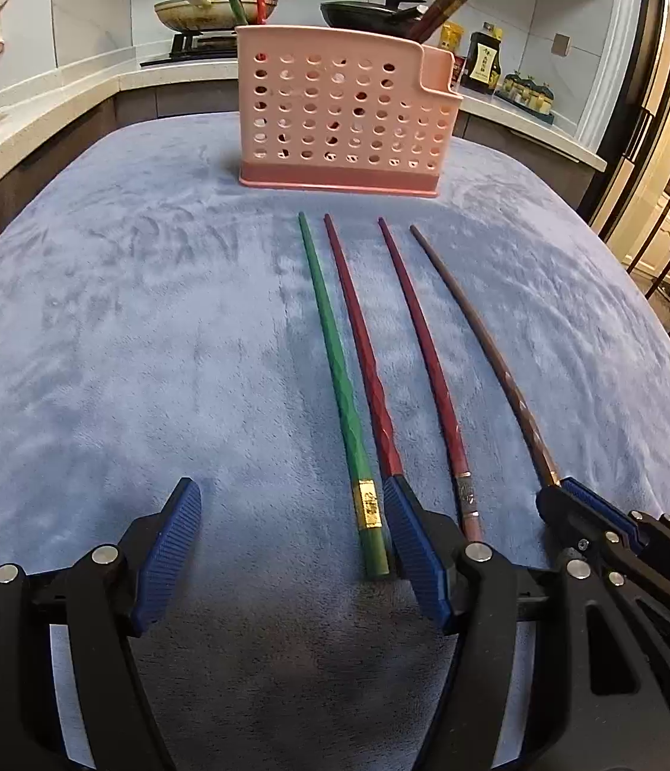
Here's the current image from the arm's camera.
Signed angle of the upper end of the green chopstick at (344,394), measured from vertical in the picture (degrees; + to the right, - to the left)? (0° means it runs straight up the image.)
-12
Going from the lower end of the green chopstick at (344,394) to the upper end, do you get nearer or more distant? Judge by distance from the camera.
more distant
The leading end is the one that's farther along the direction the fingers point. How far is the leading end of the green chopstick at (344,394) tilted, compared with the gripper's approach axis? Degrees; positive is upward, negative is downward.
41
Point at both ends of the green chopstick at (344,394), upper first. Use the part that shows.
(299,212) and (379,577)
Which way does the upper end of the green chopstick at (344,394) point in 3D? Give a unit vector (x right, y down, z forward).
[-0.17, -0.83, 0.53]
